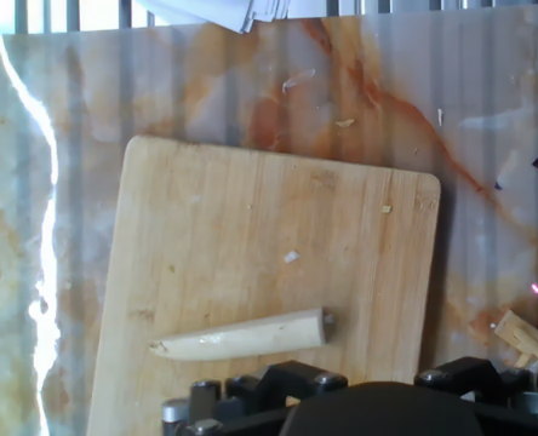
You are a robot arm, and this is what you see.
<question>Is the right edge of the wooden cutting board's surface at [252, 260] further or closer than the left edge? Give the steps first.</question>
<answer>Normal (right, down, forward): [-0.19, -0.01, -0.98]
Result: closer</answer>
